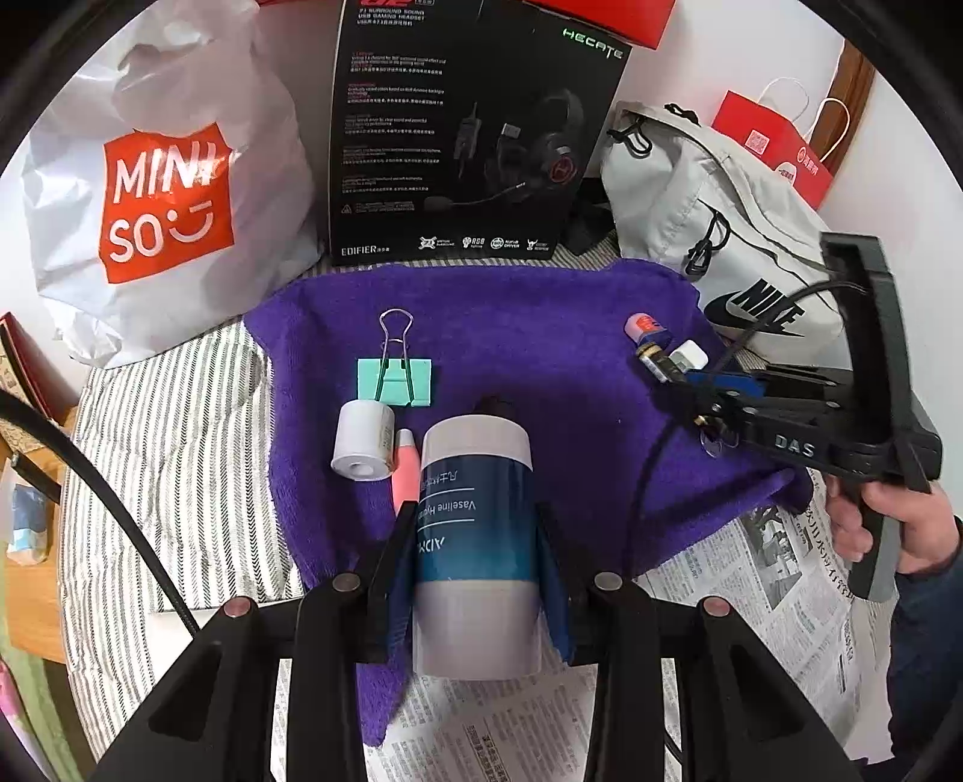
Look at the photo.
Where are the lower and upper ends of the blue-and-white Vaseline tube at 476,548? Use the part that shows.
477,680 and 474,415
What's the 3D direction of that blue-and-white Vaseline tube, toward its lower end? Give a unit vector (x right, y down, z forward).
[0.02, 0.87, -0.48]
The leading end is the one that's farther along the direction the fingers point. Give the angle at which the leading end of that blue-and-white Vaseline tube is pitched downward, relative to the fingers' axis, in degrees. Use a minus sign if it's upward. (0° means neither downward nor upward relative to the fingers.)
-50
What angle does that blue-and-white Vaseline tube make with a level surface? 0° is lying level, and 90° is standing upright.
7°
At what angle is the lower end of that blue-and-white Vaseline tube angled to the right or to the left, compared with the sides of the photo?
right by 1°
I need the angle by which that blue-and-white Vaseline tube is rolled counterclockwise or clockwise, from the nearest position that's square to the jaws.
CCW by 1°
